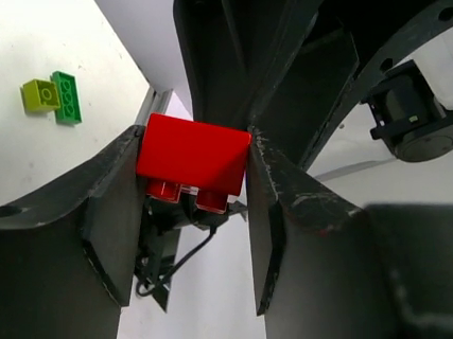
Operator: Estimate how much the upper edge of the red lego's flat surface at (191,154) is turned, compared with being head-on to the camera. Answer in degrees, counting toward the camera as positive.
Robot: -3
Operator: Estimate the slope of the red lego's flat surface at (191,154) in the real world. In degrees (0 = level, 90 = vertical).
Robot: 67 degrees
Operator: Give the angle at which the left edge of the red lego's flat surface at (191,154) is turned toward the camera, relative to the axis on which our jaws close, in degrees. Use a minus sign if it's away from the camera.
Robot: 2
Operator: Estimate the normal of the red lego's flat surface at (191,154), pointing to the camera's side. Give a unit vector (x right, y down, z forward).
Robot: (0.07, -0.02, -1.00)
